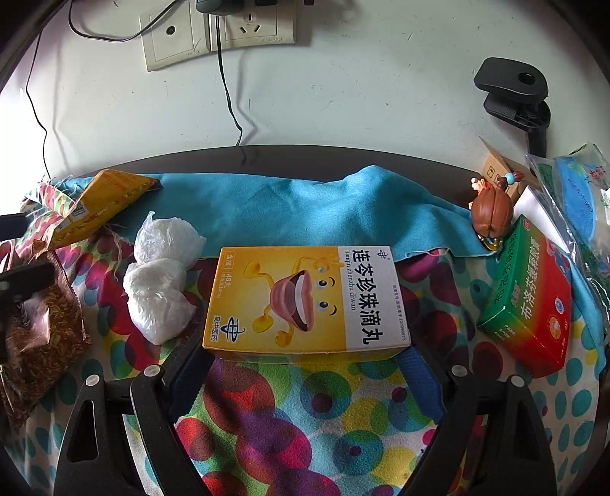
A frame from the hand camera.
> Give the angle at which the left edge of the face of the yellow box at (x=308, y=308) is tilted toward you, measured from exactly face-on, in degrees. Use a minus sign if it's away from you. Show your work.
Normal (right, down, forward): (-0.02, -0.60, -0.80)
Result: 0
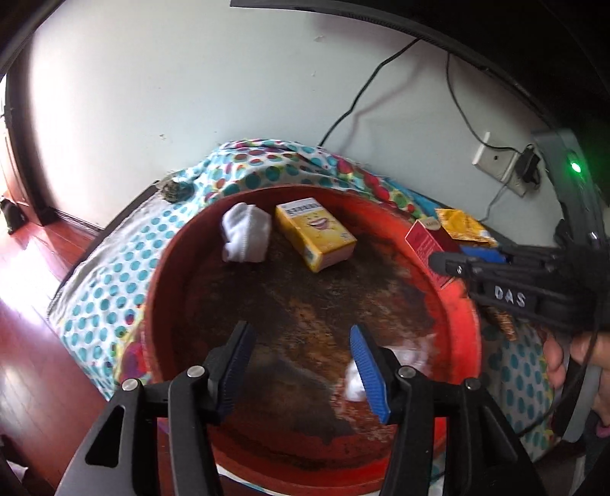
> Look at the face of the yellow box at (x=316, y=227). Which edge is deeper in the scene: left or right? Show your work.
Normal (right, down, forward): (0.19, -0.68, -0.71)
Result: the right edge
